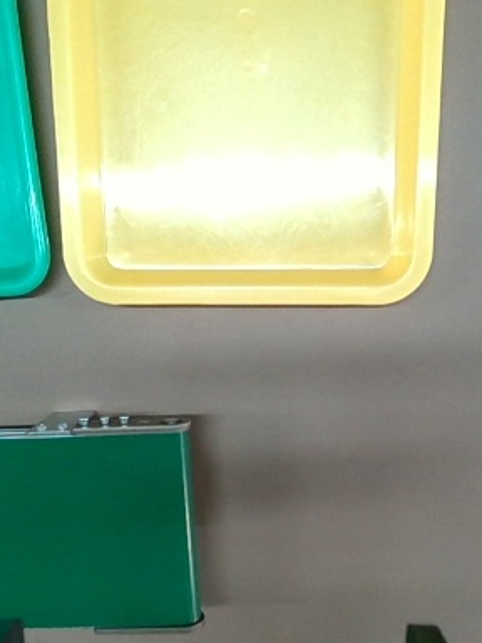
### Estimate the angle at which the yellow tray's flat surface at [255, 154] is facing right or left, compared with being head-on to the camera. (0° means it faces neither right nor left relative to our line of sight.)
3° left

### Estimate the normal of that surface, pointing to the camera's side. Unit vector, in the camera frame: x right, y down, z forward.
x=-0.07, y=0.10, z=-0.99

